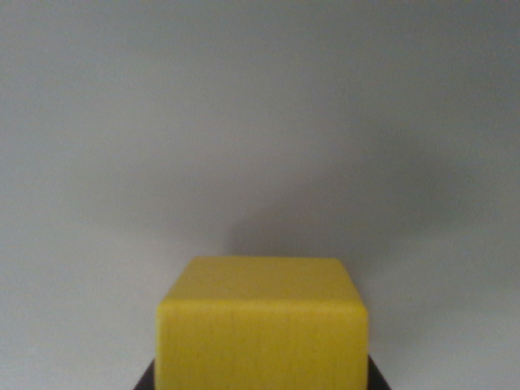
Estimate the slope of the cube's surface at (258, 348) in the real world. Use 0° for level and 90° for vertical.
9°

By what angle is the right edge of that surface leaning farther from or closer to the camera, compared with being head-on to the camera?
closer by 1°

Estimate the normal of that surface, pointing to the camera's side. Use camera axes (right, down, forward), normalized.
x=-0.02, y=-0.04, z=-1.00

